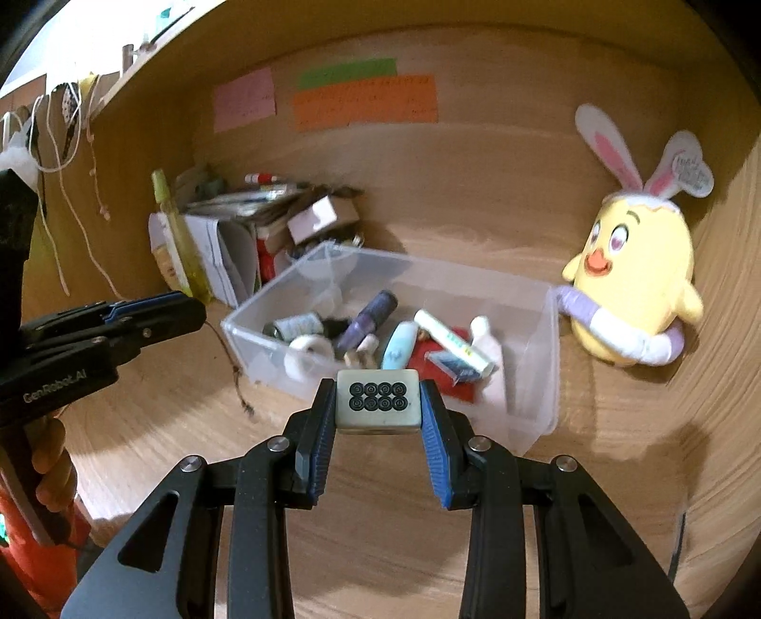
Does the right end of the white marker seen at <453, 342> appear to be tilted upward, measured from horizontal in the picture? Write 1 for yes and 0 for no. 0
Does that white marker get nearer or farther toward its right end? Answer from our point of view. Nearer
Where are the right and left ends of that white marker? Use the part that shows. <490, 372> and <416, 313>
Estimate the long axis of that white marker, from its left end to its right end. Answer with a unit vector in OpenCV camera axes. x=0.46, y=0.41, z=-0.79
